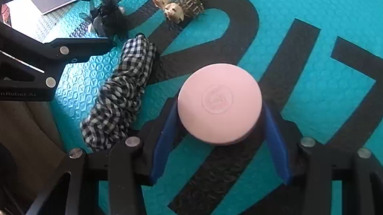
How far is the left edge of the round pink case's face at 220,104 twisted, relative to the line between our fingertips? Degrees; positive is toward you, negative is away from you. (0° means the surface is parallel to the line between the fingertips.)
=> -7
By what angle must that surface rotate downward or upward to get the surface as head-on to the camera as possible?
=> Turn it downward by 13 deg
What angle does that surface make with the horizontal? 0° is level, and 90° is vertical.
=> 3 deg
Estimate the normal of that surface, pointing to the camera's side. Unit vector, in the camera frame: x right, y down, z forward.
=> (-0.24, -0.22, -0.95)
